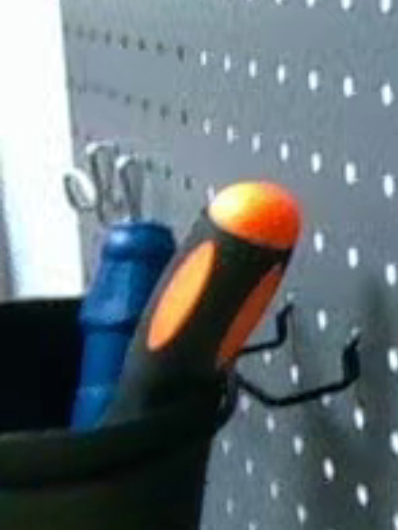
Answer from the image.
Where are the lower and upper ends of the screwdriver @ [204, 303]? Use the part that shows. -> [127, 431] and [275, 185]
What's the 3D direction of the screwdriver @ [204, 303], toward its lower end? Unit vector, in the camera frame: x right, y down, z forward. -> [-0.40, 0.80, 0.45]
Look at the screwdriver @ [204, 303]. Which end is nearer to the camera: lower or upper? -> Upper.
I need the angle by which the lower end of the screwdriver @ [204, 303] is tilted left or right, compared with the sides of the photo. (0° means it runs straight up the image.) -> 31° left.
